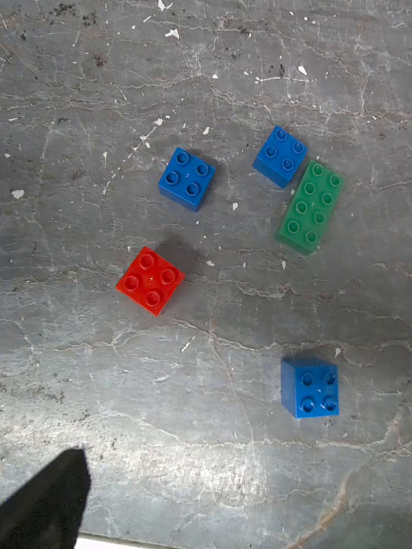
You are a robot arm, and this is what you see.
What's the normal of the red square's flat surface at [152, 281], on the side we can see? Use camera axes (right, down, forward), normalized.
[0.02, -0.07, -1.00]
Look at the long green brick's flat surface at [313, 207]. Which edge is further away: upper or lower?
upper
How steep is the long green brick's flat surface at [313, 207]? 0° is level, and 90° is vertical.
4°
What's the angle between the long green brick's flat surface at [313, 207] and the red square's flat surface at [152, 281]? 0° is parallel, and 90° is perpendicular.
3°
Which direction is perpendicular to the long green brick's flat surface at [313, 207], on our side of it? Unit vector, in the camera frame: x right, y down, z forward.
[-0.03, -0.10, -0.99]
